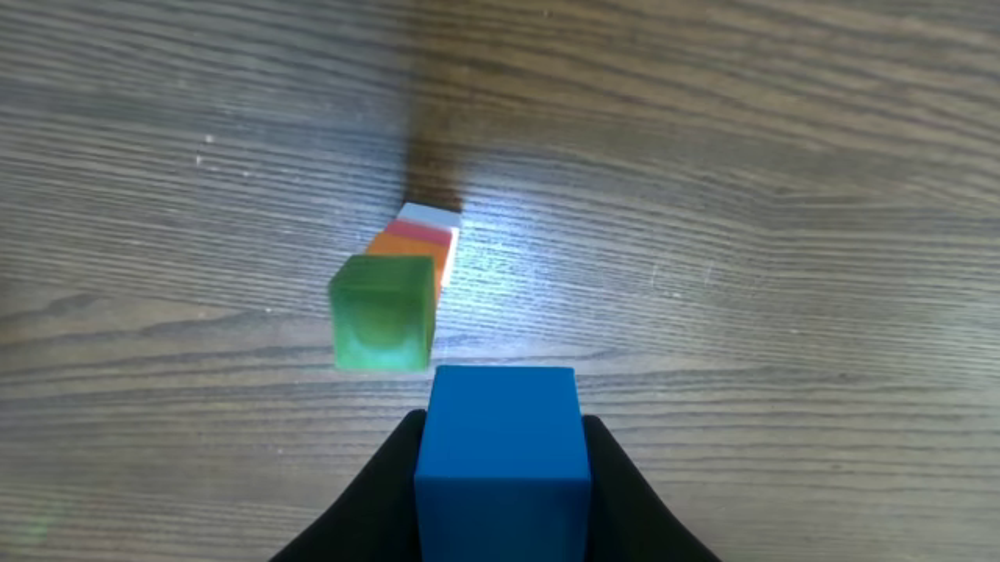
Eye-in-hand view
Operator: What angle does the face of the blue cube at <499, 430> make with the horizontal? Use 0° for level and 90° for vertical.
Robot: 78 degrees
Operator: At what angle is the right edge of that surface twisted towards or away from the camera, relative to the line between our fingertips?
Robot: 3 degrees away
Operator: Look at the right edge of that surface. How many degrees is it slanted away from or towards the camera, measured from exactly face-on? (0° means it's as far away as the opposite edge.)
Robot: 1 degree away
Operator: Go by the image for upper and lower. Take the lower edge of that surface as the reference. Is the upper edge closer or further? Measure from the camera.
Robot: further
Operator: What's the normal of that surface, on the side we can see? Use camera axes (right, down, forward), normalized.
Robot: x=0.02, y=-0.85, z=-0.53
